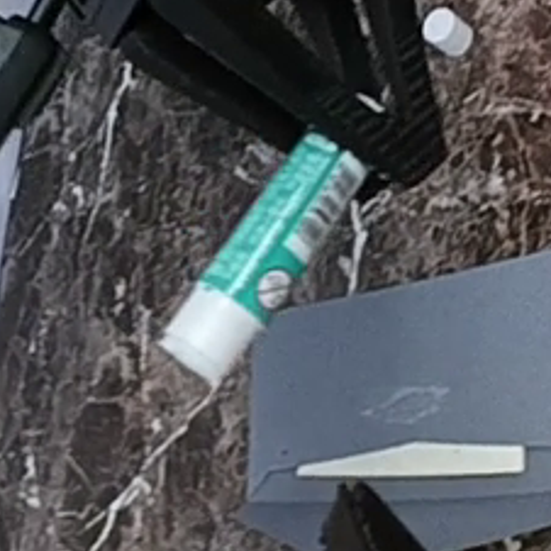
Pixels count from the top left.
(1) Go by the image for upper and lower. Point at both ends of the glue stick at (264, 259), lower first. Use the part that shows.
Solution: (186, 366) and (340, 149)
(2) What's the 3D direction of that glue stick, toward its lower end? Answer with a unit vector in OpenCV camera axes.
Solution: [-0.56, 0.80, -0.21]
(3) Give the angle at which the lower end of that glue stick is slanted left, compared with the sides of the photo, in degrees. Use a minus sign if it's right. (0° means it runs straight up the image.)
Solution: 35
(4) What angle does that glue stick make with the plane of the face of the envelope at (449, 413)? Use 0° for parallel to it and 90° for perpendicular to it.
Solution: 21°
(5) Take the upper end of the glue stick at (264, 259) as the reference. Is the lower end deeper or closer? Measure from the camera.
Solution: closer
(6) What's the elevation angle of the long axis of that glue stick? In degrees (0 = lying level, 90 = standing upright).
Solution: 21°
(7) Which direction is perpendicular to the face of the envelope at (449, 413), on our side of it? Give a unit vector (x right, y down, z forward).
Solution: [-0.65, -0.20, -0.73]
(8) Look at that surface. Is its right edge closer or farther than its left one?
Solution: closer
